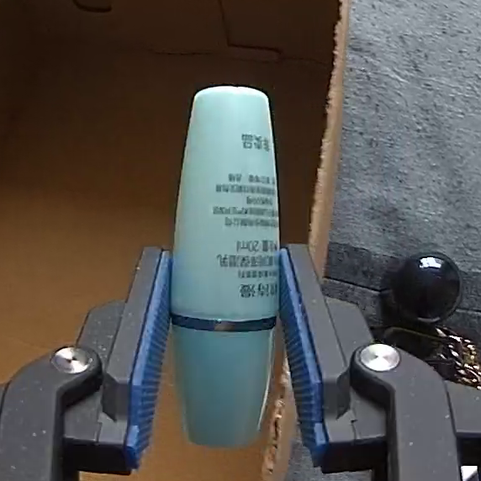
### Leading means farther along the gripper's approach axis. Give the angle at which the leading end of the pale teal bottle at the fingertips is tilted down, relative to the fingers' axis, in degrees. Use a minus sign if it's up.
-63

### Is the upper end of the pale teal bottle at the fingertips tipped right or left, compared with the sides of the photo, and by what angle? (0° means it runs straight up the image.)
Right by 2 degrees

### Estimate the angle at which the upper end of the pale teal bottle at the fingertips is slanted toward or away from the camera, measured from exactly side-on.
Toward by 4 degrees

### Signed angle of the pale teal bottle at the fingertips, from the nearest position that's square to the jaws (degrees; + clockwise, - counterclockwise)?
2

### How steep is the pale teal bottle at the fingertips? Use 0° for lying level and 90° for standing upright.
13 degrees

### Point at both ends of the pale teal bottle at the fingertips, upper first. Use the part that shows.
(232, 85) and (219, 448)

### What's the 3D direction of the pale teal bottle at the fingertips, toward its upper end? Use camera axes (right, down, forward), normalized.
(0.03, -1.00, 0.00)

